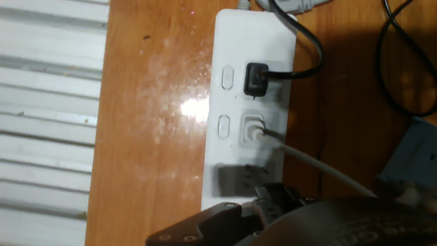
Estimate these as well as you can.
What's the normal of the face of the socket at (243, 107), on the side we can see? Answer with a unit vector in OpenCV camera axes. (-0.03, 0.04, -1.00)
